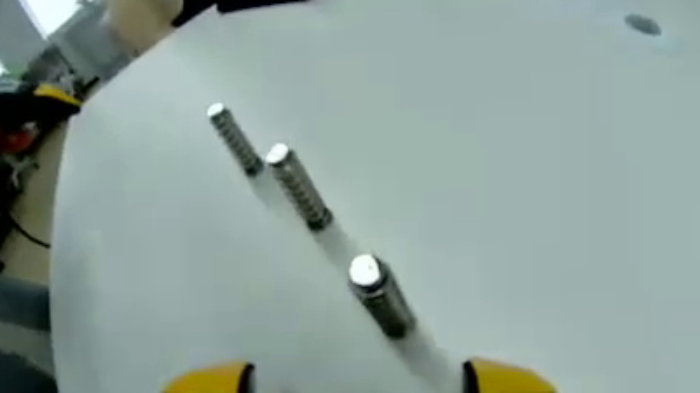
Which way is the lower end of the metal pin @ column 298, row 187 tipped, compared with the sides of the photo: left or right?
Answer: right
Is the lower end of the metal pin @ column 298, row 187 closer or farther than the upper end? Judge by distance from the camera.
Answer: farther
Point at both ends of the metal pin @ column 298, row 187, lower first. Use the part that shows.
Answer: column 324, row 227 and column 273, row 146
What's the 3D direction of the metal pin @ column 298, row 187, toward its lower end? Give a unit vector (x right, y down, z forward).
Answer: (0.30, 0.60, 0.74)
